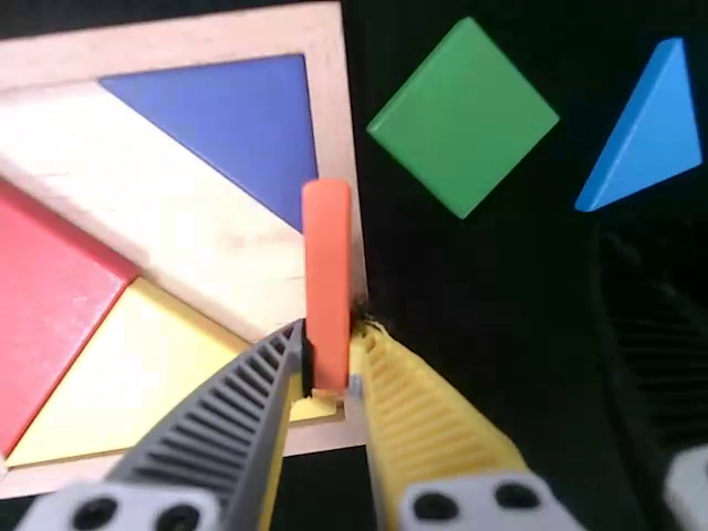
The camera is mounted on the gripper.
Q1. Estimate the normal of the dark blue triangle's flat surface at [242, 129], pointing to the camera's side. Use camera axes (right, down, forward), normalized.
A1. [0.06, 0.34, -0.94]

